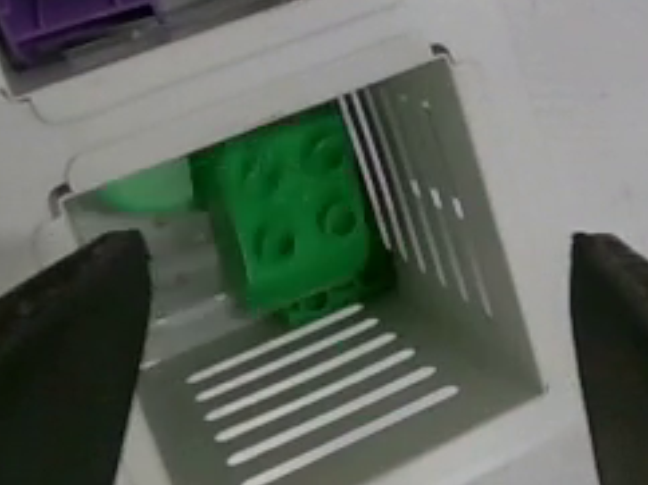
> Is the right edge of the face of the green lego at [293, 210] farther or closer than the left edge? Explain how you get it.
Normal (right, down, forward): [0.38, 0.27, -0.88]
Result: farther
